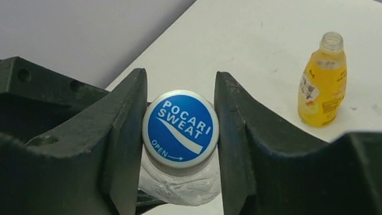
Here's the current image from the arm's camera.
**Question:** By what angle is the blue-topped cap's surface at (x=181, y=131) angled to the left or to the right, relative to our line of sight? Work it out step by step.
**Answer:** Normal (right, down, forward): (0.06, -0.22, -0.97)
Result: 2° to the right

